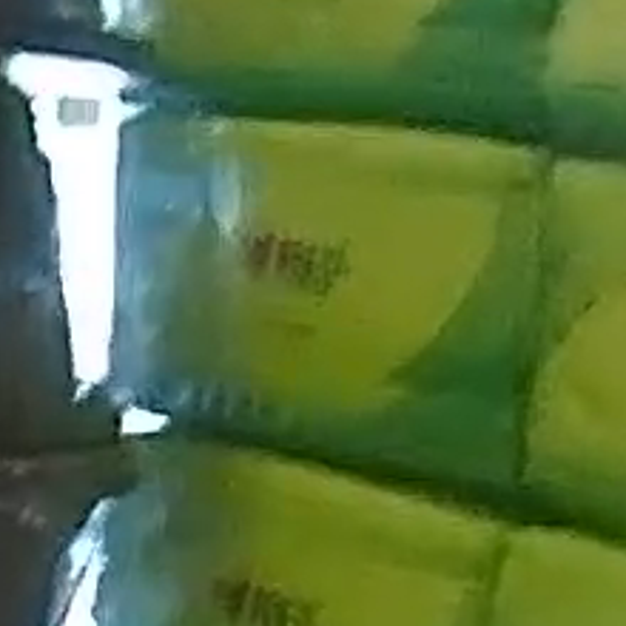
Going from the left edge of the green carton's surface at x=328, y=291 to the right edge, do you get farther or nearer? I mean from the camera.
Nearer.
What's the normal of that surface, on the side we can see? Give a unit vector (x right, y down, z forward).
[-0.70, -0.05, -0.71]
